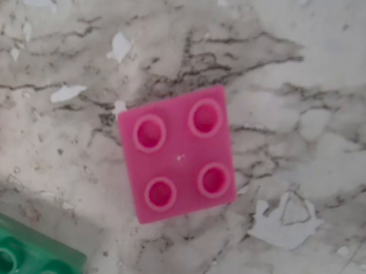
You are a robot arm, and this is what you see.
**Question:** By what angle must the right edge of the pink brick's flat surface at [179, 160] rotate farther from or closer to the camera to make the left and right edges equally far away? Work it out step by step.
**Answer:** Normal (right, down, forward): [0.17, -0.01, -0.98]
Result: turn it 10 degrees closer to the camera

